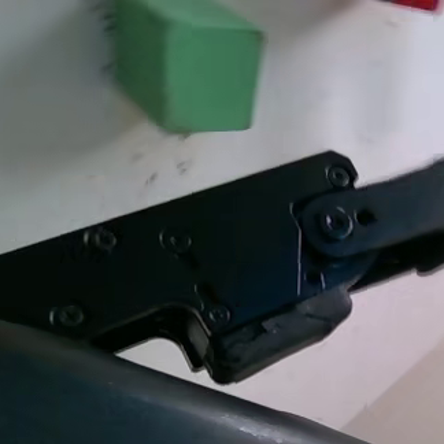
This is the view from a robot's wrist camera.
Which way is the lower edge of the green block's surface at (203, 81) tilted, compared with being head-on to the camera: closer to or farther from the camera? Farther
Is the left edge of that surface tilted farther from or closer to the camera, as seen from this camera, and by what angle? Closer by 28°
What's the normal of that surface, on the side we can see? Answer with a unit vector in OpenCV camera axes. (0.47, 0.51, -0.72)
